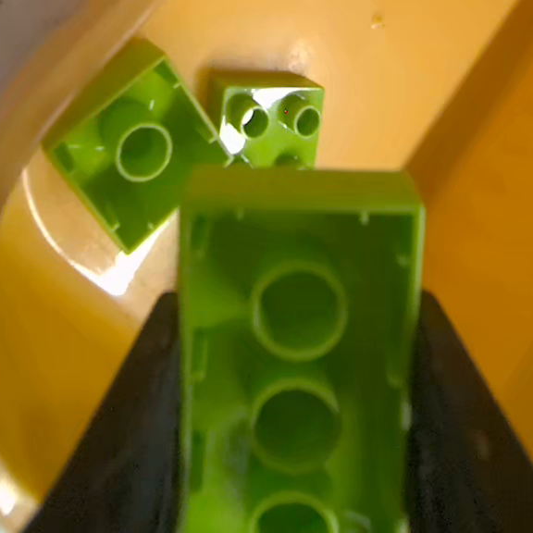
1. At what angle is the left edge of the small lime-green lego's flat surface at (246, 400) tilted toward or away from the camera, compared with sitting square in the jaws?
Toward the camera by 1°
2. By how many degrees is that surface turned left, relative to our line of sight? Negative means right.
2
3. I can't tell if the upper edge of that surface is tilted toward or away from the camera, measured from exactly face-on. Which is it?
Toward the camera
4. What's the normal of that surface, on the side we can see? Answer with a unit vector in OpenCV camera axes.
[0.00, 0.44, -0.90]
